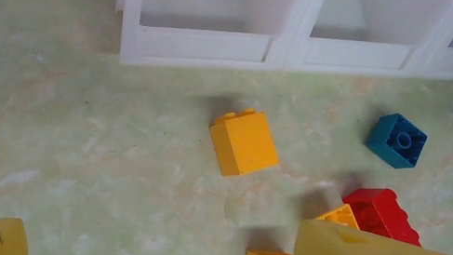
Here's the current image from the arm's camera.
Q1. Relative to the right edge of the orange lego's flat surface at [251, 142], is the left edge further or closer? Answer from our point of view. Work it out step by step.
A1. Normal (right, down, forward): x=0.37, y=-0.16, z=-0.91
Result: closer

